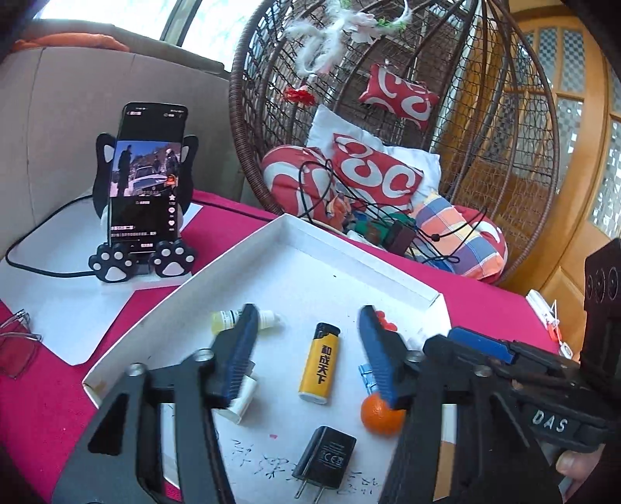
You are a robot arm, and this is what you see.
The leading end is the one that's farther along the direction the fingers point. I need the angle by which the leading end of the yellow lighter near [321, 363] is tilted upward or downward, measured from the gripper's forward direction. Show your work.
Ends: upper [329, 323]; lower [312, 402]
Axis, lower to upper (right, down, forward): [0.20, -0.50, 0.84]
Fingers: [-0.02, -0.26, 0.97]
Result: Up by 16°.
